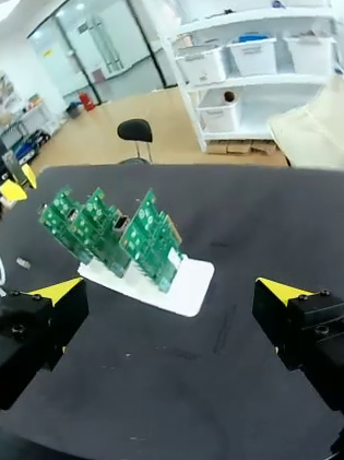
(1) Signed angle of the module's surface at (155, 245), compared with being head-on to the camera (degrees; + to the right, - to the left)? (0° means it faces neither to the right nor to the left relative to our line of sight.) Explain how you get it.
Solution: Normal (right, down, forward): (0.86, 0.13, -0.49)
Result: 57
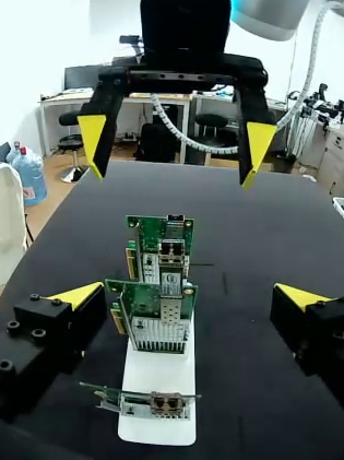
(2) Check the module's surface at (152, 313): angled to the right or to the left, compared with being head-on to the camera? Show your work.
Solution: Normal (right, down, forward): (-0.11, 0.60, -0.79)
Result: Left.
